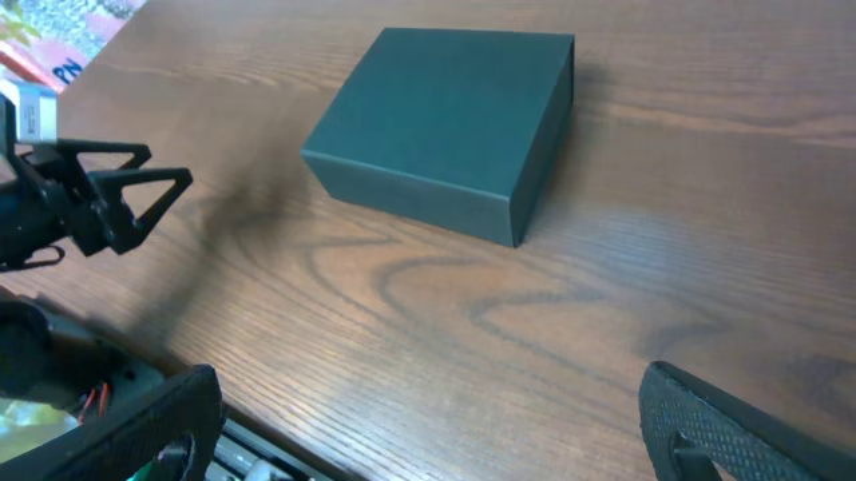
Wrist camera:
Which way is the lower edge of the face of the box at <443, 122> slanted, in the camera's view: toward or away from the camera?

toward

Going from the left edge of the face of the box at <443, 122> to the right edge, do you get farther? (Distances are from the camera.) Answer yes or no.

no

